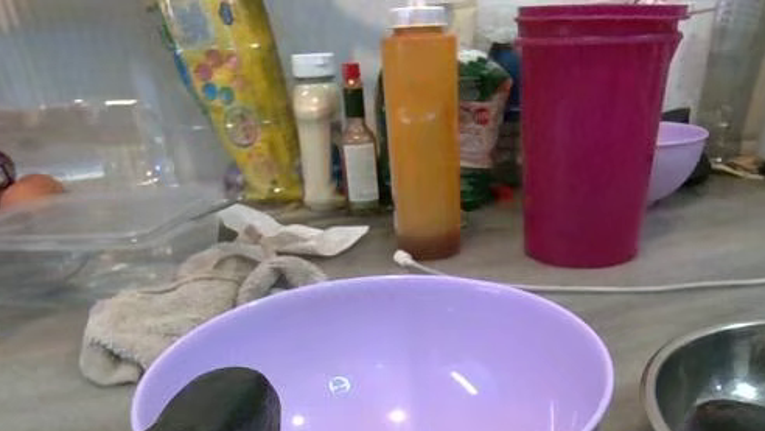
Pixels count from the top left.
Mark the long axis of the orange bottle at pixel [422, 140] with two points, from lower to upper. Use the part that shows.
[431, 260] and [413, 5]
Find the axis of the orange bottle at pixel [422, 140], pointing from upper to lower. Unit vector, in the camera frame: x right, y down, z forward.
(0.09, 0.98, 0.16)
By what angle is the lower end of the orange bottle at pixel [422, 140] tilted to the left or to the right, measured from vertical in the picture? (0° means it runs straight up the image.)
to the right by 4 degrees
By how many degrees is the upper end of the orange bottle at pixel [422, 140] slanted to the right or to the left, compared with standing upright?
to the left by 2 degrees
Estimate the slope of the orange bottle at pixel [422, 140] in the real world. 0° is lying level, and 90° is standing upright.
84 degrees
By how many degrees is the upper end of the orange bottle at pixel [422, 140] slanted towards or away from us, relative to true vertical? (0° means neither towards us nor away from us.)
away from us by 6 degrees
